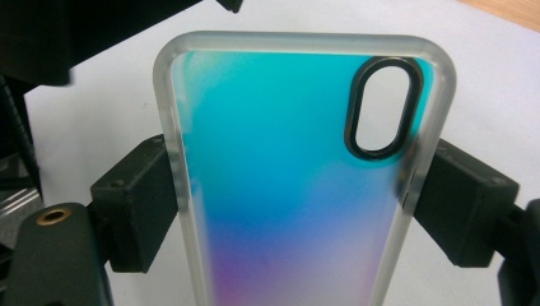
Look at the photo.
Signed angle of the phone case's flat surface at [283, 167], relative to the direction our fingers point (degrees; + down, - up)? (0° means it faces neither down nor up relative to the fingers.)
11
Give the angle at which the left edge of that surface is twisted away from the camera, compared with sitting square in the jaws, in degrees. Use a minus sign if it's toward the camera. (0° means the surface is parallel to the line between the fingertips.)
1
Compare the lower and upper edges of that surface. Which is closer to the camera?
The upper edge.
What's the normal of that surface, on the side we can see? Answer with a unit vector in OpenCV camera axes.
(-0.02, 0.49, -0.87)
